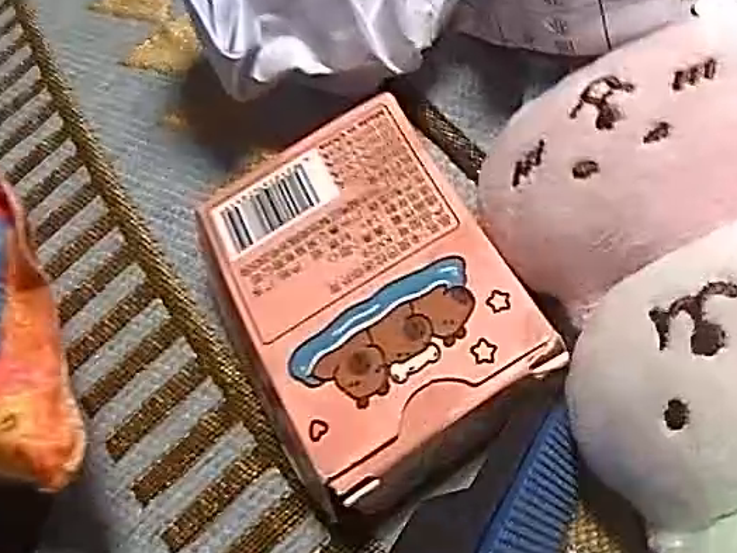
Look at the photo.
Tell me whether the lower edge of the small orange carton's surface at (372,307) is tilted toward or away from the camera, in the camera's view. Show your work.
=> Normal (right, down, forward): (-0.27, -0.44, -0.86)
Result: toward the camera
